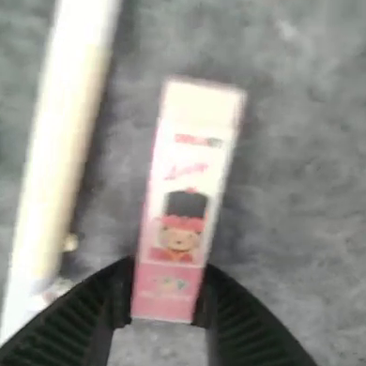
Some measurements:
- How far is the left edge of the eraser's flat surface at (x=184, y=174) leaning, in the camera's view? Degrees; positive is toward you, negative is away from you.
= 2
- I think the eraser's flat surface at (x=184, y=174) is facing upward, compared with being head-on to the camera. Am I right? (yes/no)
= no
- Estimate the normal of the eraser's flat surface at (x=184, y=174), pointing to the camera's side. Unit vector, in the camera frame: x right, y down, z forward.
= [0.02, 0.36, -0.93]
